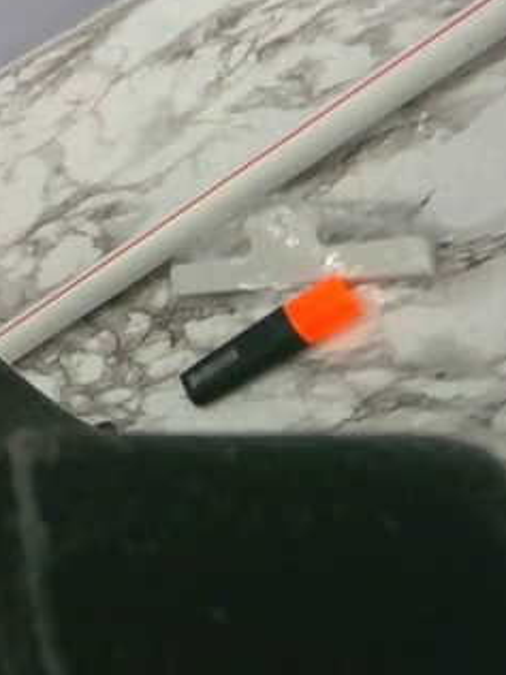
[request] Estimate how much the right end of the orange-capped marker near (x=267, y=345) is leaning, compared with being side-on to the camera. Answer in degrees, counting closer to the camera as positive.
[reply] 13
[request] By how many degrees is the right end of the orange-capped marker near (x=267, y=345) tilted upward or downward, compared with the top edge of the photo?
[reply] Upward by 31°
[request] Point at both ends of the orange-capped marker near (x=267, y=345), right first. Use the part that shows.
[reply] (x=353, y=293) and (x=187, y=393)
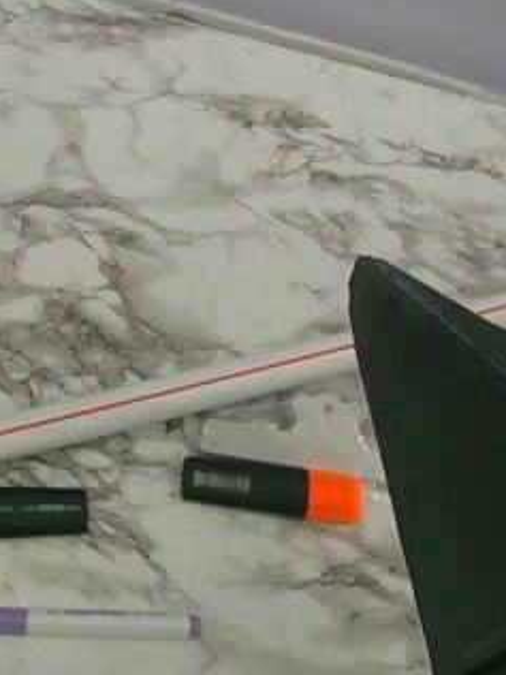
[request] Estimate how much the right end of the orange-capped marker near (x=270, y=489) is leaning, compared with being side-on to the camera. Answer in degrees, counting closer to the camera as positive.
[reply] -13
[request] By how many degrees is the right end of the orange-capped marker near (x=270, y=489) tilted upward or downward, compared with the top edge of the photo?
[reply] Downward by 9°
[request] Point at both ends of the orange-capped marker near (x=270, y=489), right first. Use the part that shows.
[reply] (x=362, y=503) and (x=181, y=475)
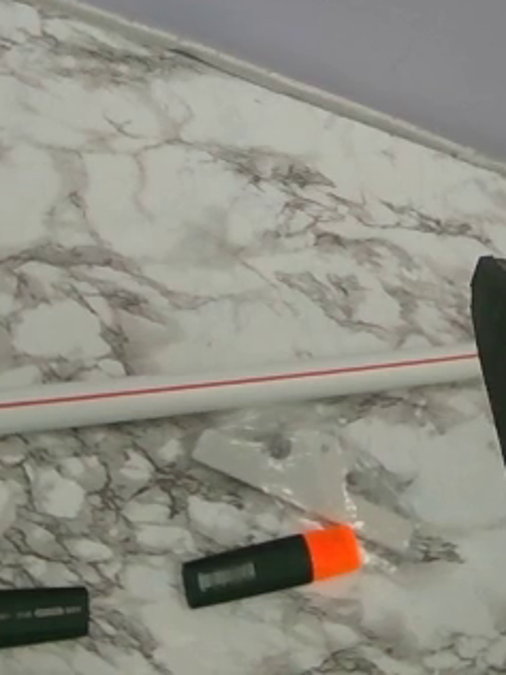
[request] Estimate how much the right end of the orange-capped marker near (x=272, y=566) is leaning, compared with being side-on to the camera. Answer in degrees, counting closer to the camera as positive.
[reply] -21
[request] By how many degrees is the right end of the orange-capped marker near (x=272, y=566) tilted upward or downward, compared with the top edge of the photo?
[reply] Upward by 14°
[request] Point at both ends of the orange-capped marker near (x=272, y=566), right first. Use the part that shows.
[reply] (x=359, y=544) and (x=184, y=588)
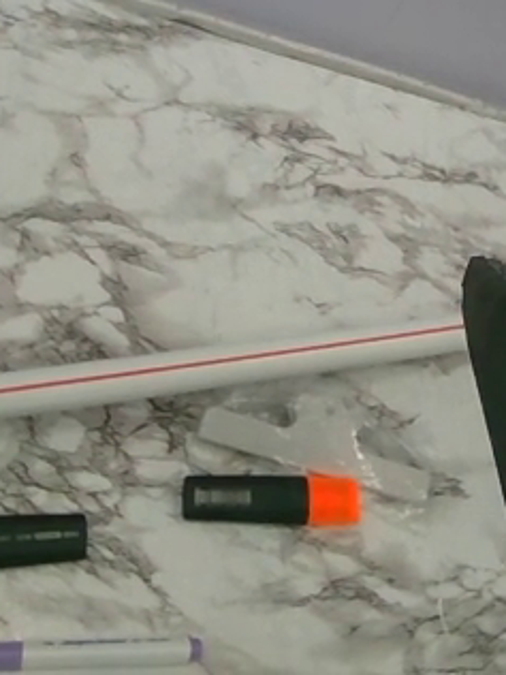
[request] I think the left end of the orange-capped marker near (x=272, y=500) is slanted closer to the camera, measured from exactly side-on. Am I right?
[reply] Yes
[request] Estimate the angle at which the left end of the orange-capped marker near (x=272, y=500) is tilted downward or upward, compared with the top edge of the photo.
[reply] Upward by 1°
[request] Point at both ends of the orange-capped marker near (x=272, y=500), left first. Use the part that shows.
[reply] (x=182, y=499) and (x=362, y=501)
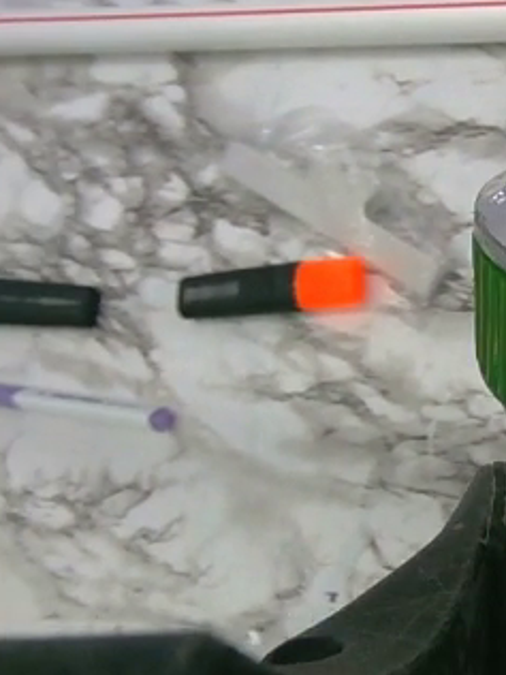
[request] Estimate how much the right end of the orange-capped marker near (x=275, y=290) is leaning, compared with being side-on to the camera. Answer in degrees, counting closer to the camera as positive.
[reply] 31
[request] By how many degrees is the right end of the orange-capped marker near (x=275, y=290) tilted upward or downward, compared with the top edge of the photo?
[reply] Upward by 6°
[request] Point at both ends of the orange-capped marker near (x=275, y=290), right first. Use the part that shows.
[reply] (x=366, y=280) and (x=177, y=301)
